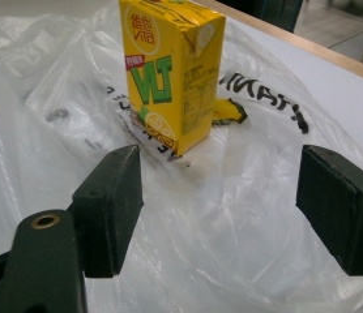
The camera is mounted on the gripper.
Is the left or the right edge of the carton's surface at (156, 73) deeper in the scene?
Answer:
The left edge
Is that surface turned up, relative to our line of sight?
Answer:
No
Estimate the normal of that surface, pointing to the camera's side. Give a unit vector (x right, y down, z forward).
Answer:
x=-0.71, y=0.46, z=-0.54
